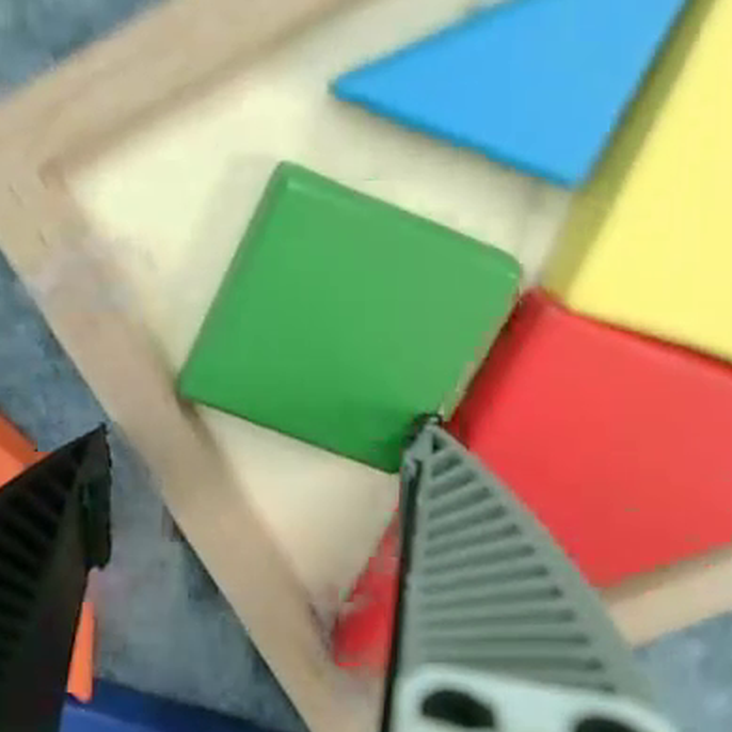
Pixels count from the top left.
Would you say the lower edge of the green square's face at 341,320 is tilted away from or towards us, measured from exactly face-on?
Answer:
away from us
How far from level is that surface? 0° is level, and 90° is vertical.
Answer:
0 degrees
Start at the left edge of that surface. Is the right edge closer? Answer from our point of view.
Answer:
no
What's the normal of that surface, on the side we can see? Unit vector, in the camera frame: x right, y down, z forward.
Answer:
x=0.16, y=0.43, z=-0.89
